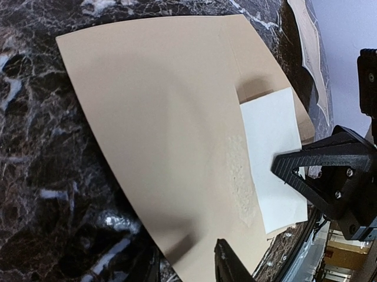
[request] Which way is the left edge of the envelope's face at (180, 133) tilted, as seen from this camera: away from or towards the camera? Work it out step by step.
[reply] Normal (right, down, forward): [0.65, 0.02, -0.76]
Result: Towards the camera
